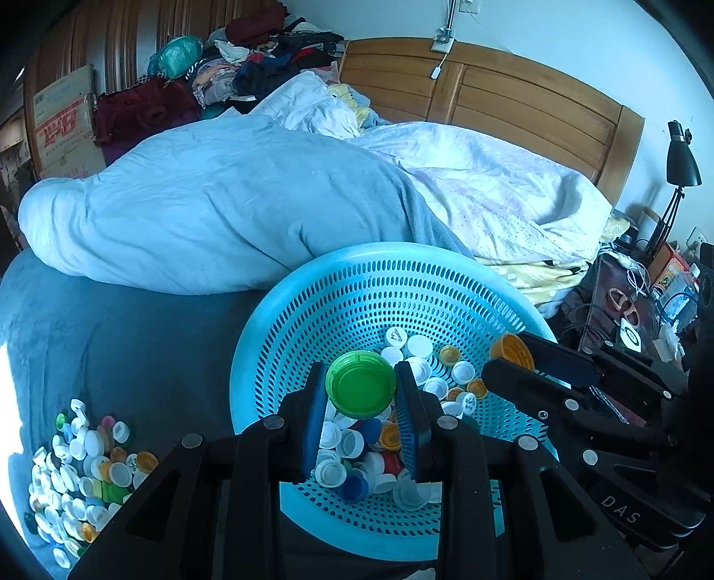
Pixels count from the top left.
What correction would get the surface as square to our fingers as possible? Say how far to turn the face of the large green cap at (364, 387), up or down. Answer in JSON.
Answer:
{"turn": "down", "degrees": 34}
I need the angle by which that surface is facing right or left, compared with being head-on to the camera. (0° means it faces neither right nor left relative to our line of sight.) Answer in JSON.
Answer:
{"direction": "left", "degrees": 6}
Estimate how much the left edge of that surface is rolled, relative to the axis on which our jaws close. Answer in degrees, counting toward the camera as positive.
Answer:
-8
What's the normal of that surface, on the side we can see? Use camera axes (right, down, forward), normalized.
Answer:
[-0.12, -0.36, -0.92]
